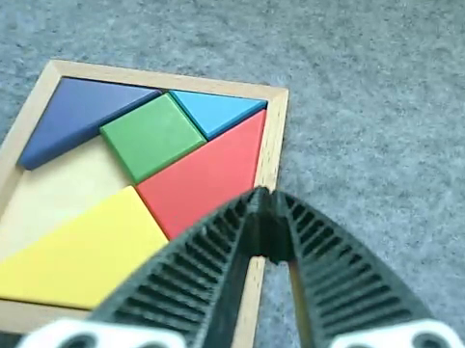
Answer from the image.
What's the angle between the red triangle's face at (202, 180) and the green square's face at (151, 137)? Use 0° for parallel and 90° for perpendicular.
1 degree
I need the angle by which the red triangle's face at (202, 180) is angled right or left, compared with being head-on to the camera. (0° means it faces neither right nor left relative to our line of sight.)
6 degrees left
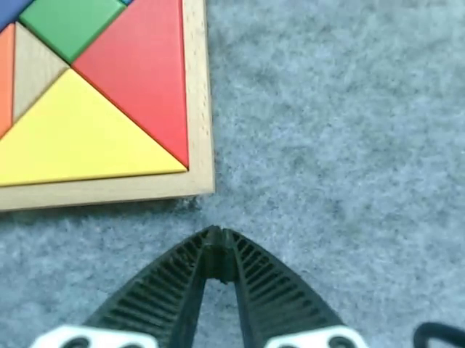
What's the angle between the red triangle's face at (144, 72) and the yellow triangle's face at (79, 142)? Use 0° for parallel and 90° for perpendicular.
0 degrees
